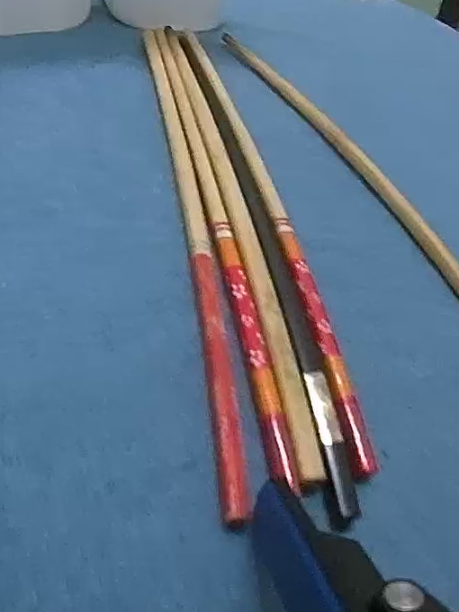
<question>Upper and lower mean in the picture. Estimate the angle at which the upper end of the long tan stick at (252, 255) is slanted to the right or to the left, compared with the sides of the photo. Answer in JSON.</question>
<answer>{"direction": "left", "degrees": 18}</answer>
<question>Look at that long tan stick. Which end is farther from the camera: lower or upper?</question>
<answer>Upper</answer>
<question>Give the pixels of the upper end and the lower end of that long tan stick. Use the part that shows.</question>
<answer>(168, 34) and (316, 484)</answer>
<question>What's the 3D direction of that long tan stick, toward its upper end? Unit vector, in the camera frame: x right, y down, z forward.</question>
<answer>x=-0.21, y=-0.79, z=0.57</answer>
